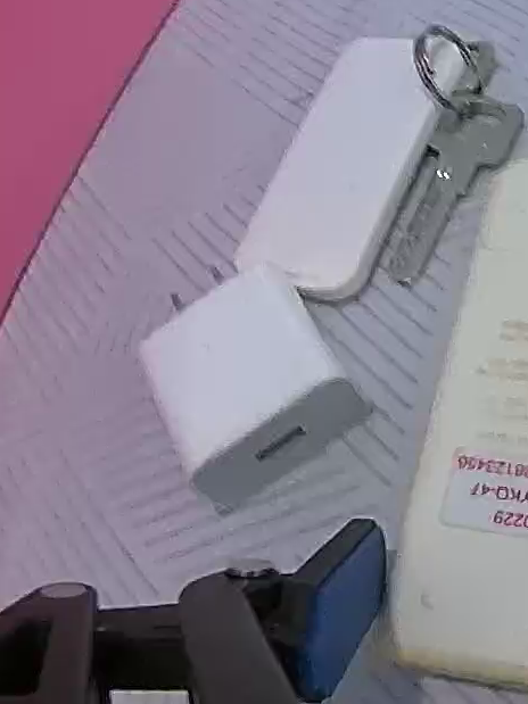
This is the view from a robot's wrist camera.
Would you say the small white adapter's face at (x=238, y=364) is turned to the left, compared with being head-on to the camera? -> Yes
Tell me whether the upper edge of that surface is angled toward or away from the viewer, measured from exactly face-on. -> Away from the viewer
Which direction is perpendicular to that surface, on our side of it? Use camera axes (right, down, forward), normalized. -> (-0.37, -0.50, -0.78)
